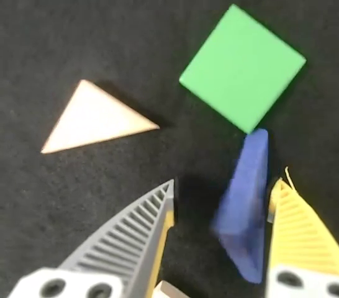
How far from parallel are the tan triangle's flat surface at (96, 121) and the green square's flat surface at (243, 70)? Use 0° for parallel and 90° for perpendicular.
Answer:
1°
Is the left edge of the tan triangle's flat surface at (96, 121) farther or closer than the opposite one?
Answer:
farther
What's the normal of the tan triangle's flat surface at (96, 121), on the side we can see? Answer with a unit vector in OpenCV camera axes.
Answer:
(-0.15, 0.11, -0.98)
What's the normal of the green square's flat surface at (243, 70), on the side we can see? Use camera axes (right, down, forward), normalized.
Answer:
(-0.17, 0.13, -0.98)
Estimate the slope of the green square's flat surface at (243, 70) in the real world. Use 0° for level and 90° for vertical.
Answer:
1°
